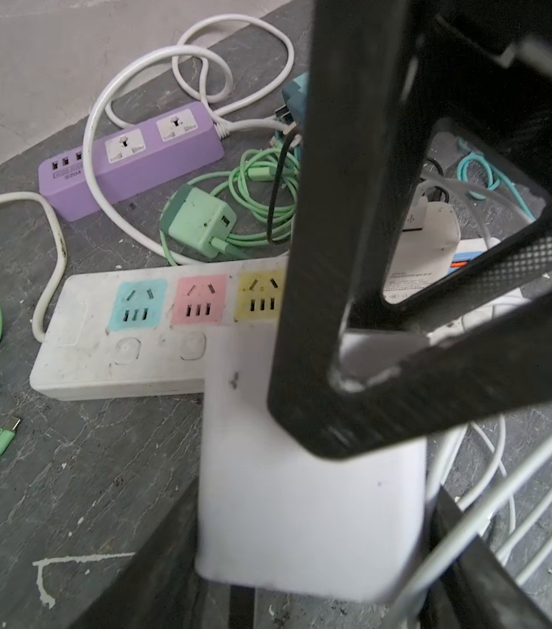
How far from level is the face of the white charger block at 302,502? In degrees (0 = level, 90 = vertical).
27 deg.

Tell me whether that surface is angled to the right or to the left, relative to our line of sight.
Left.

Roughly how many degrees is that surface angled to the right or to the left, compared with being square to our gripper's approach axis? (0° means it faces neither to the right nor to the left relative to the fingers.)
Left by 7 deg.

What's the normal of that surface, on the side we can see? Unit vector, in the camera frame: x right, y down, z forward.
x=-0.21, y=-0.02, z=-0.98

